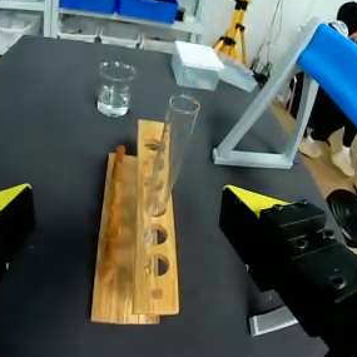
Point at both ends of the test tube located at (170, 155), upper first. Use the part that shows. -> (187, 94) and (151, 215)
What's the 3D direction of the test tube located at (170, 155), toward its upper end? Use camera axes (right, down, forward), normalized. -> [0.22, -0.62, -0.75]
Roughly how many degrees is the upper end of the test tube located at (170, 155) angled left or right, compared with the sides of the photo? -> 16 deg right
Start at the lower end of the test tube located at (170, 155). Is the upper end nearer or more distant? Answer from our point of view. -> Nearer
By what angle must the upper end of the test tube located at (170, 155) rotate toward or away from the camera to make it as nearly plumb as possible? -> Turn it 1 deg away from the camera
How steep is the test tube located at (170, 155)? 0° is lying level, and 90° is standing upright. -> 87 deg
